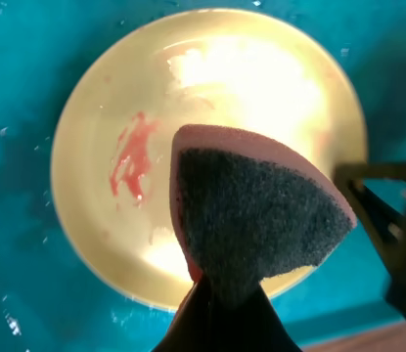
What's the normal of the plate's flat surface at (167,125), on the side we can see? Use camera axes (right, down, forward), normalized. (0.12, 0.31, -0.94)
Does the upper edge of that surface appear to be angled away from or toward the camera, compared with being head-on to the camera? toward the camera
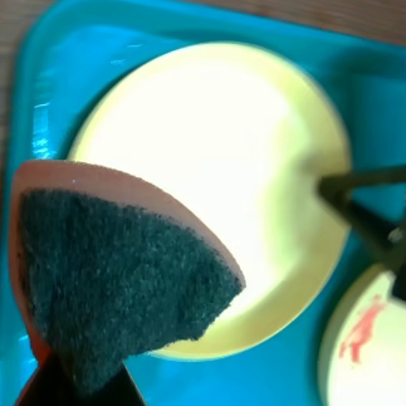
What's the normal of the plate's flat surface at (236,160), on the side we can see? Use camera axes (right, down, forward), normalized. (0.44, 0.12, -0.89)
